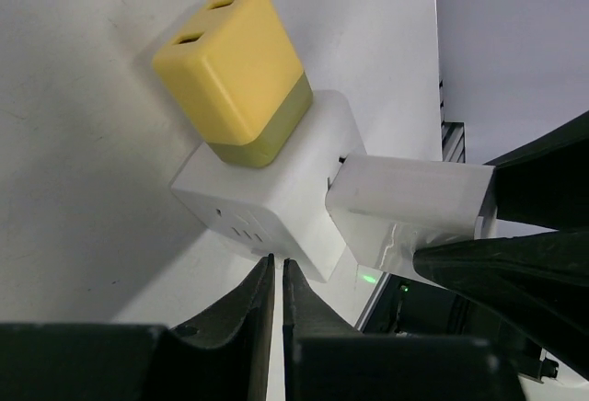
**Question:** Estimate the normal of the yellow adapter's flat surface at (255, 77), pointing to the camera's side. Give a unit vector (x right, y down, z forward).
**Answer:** (0.77, 0.18, -0.61)

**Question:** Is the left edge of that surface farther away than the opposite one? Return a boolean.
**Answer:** False

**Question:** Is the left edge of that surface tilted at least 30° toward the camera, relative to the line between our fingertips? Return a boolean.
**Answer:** True

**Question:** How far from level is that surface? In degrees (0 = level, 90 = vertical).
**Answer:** 3°

